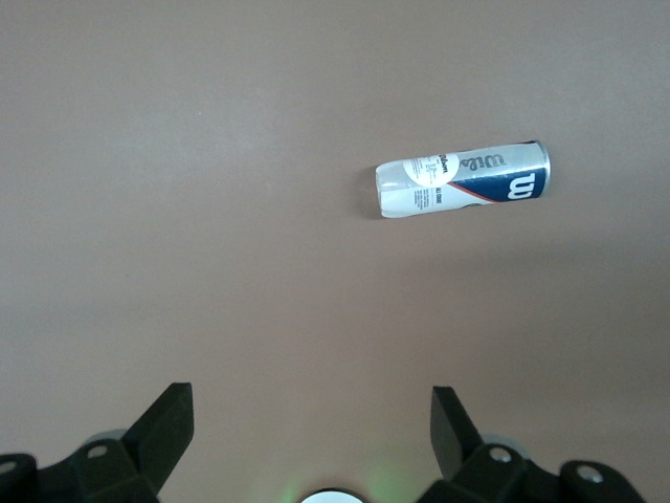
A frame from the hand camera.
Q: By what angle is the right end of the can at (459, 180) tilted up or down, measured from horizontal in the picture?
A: 10 deg up.
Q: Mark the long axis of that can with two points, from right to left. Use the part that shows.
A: (550, 165) and (378, 194)
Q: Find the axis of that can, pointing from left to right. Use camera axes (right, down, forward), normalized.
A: (0.98, -0.16, -0.06)
